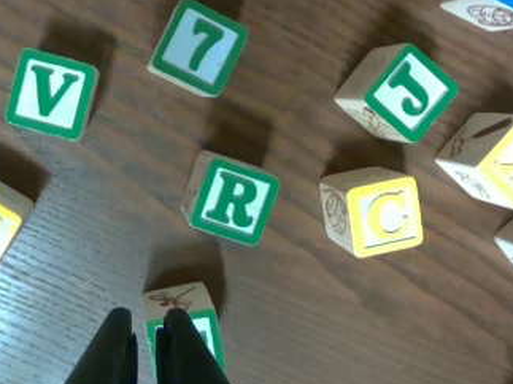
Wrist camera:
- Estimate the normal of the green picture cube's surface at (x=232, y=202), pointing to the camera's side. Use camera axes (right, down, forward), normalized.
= [0.25, 0.18, -0.95]
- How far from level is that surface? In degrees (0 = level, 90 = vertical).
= 1°
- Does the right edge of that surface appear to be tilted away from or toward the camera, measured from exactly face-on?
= away from the camera
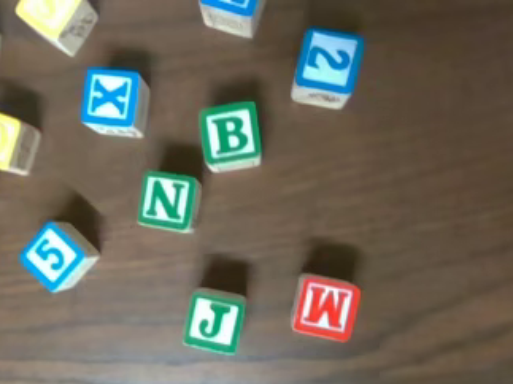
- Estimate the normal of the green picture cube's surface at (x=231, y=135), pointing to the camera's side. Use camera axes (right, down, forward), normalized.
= [0.00, -0.10, -1.00]
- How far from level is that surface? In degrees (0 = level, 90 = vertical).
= 1°
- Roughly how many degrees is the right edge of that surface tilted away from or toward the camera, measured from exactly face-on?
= toward the camera by 3°
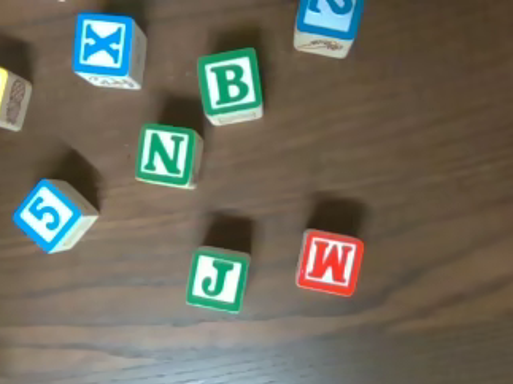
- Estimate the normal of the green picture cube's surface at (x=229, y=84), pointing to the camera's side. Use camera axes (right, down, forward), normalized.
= [-0.03, -0.01, -1.00]
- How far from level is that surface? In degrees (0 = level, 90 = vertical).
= 2°
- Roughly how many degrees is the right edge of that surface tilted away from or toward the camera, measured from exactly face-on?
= toward the camera by 5°
